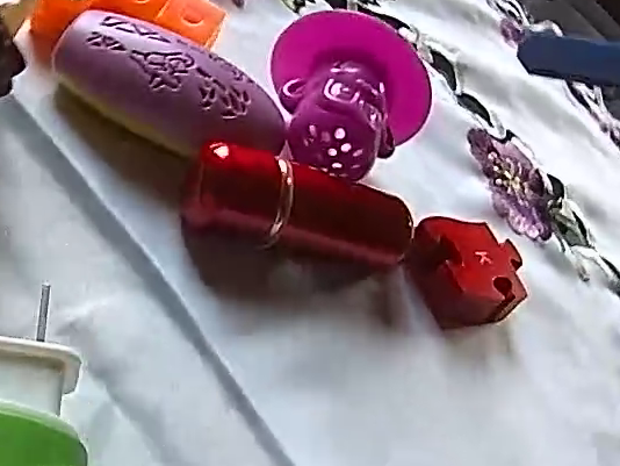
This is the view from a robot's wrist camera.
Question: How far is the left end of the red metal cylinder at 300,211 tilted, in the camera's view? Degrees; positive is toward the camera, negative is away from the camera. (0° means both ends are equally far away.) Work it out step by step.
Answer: Ends: left 187,176; right 412,249
Axis, right to left (right, down, forward): x=-0.84, y=-0.25, z=-0.49
Result: 29

